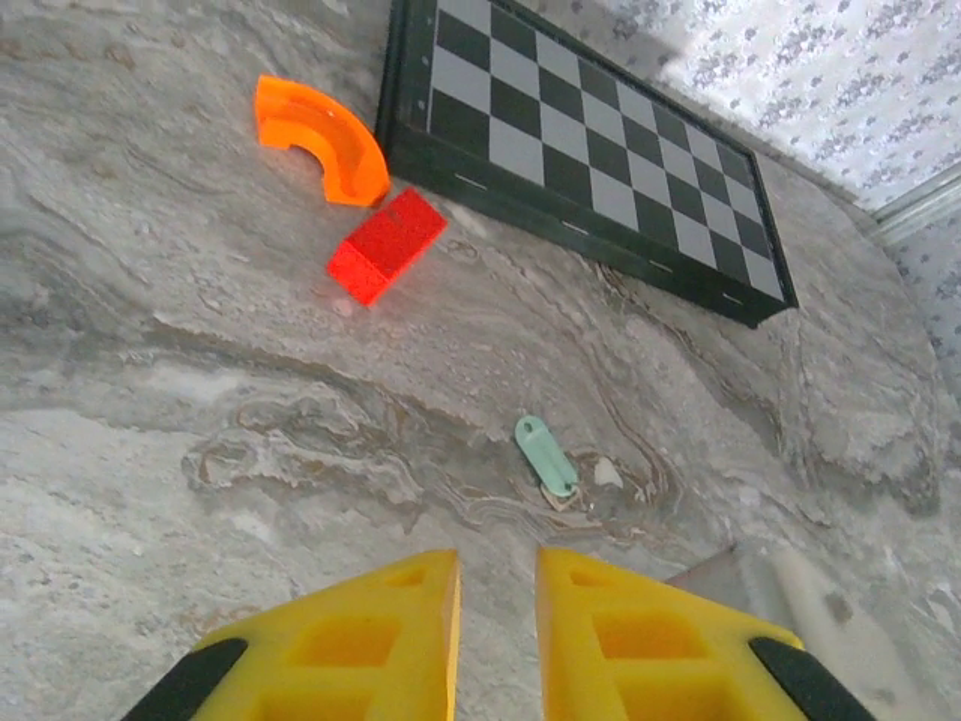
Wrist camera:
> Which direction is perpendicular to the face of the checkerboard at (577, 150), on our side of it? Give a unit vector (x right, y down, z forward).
[0.51, -0.40, -0.77]
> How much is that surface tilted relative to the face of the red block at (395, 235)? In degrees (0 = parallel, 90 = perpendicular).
2°
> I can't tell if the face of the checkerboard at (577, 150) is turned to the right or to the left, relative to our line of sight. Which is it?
right
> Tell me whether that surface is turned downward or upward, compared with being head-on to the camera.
up
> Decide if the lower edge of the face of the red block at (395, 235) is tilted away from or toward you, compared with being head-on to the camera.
toward
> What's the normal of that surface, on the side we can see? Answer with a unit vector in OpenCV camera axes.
[0.52, -0.38, -0.76]
